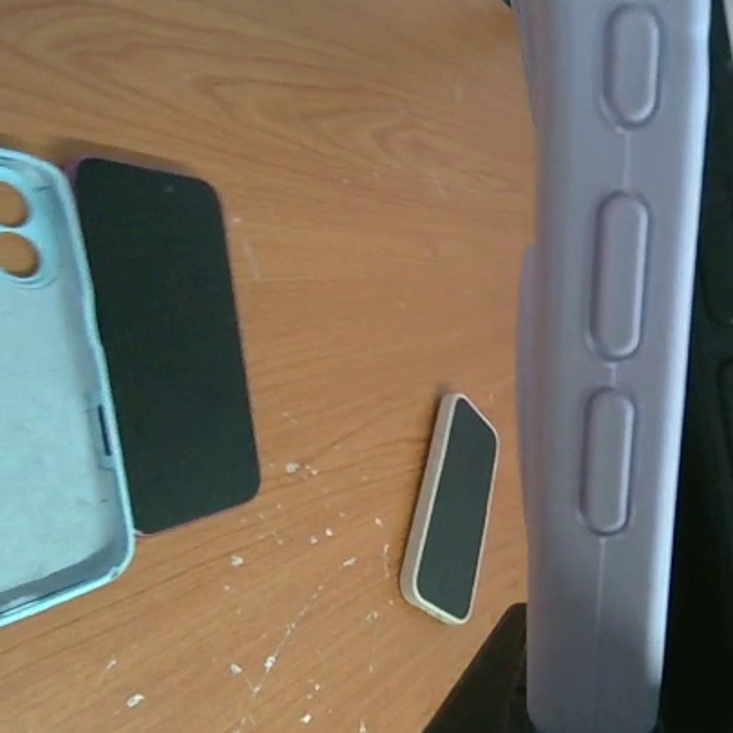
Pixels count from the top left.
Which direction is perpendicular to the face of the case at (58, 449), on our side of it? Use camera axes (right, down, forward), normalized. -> (0.78, -0.11, -0.62)
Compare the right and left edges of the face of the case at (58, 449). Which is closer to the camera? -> left
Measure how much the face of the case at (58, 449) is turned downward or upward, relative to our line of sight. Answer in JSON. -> {"direction": "up", "degrees": 3}
